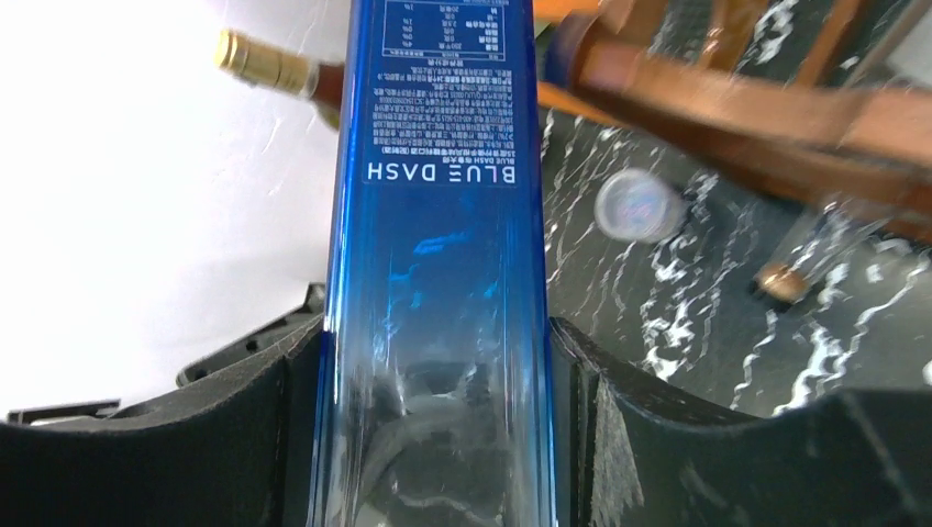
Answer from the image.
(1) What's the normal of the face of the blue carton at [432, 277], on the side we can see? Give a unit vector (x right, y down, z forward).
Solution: [0.04, -0.28, -0.96]
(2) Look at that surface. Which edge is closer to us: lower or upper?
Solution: The lower edge
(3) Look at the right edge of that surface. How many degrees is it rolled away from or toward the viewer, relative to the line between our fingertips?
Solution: 2 degrees away from the viewer
